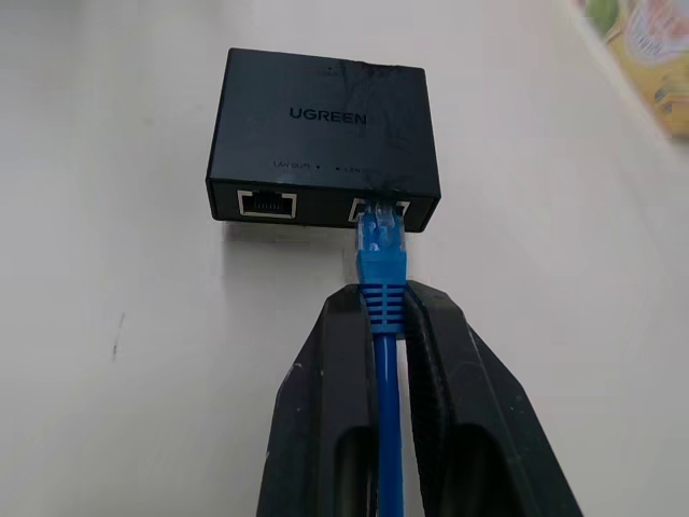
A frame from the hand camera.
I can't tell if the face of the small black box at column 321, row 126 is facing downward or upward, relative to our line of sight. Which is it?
upward
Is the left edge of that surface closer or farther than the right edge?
closer
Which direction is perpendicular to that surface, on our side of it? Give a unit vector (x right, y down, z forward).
(0.16, -0.42, -0.89)
